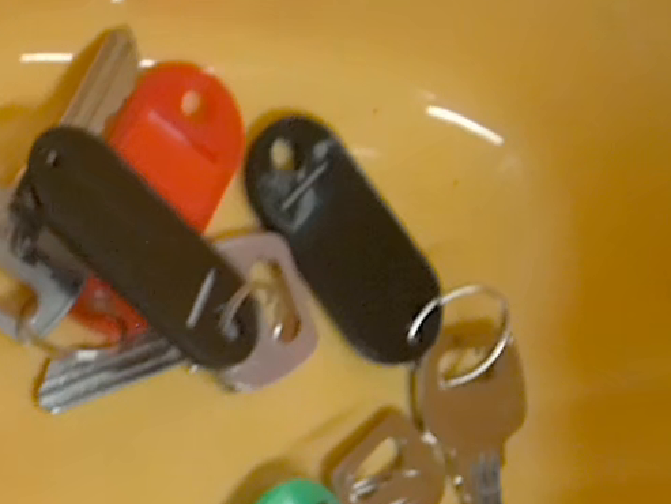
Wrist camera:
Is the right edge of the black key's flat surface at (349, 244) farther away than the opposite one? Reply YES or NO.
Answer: YES
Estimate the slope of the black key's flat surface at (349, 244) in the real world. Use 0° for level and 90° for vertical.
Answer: 6 deg.
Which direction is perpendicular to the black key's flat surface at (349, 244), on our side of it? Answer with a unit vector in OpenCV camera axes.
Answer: (0.52, -0.14, -0.84)
